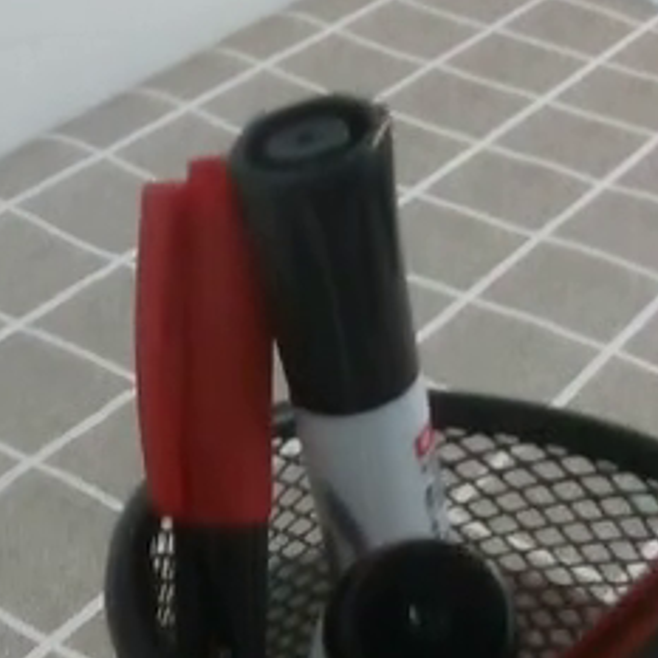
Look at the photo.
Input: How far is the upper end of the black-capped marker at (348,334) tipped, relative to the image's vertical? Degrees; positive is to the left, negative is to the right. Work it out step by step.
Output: Ends: upper (303,101); lower (392,559)
Result: 11
